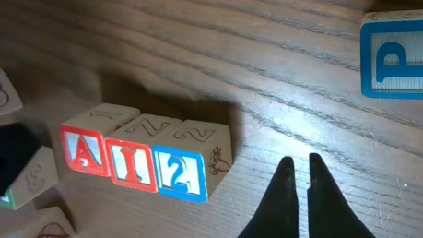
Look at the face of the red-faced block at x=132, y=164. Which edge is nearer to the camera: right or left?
The right edge
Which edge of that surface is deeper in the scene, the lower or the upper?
The lower edge
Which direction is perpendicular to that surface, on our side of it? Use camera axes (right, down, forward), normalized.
x=-0.48, y=0.42, z=-0.77
